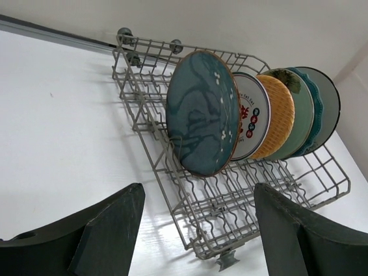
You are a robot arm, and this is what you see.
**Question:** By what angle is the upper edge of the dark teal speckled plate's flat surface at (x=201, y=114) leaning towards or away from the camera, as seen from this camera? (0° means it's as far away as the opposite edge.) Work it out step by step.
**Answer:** Normal (right, down, forward): (-0.82, 0.09, -0.57)
Result: 3° towards the camera

